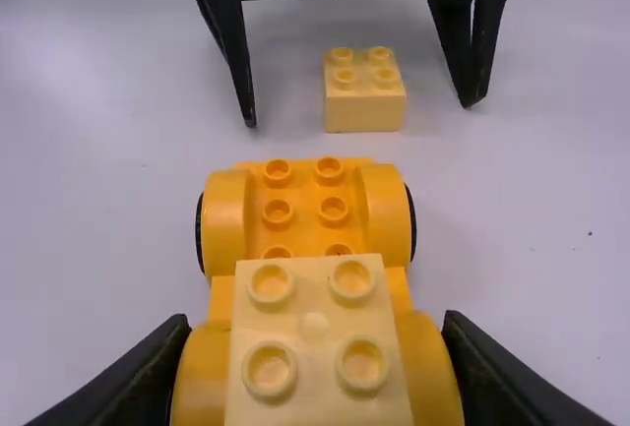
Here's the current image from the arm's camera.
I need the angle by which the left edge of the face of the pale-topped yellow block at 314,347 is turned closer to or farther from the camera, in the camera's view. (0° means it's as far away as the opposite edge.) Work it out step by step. Normal (right, down, forward): x=-0.01, y=-0.60, z=-0.80
Result: 1 deg farther from the camera
